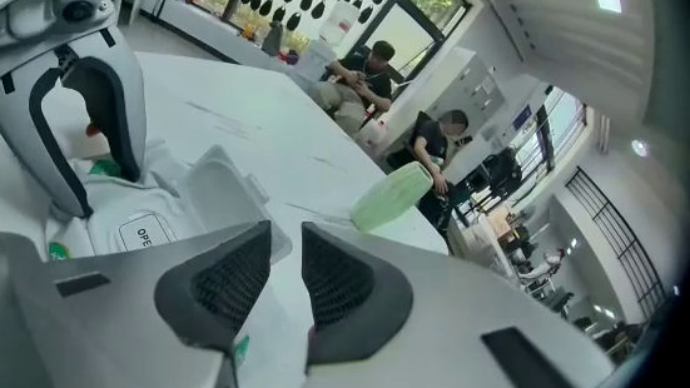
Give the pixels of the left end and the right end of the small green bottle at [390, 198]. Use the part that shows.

[354, 223] and [426, 170]

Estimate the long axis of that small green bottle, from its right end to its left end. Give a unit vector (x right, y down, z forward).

x=-0.67, y=0.53, z=0.52

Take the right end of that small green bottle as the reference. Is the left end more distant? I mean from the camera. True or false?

True.

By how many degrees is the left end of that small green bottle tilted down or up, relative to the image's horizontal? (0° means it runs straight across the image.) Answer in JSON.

{"direction": "down", "degrees": 36}

